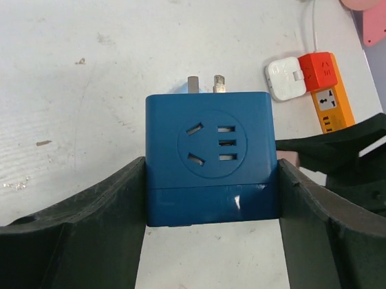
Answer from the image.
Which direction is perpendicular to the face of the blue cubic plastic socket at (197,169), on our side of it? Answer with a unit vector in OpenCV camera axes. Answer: x=-0.02, y=-0.15, z=-0.99
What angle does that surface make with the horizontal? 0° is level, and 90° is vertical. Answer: 33°
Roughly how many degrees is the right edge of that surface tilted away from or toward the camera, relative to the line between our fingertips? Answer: 5° away from the camera
